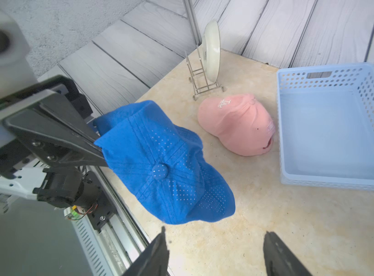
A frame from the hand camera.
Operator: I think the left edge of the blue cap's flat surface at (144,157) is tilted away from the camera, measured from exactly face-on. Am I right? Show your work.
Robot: Normal (right, down, forward): x=-0.09, y=0.01, z=-1.00
Result: yep
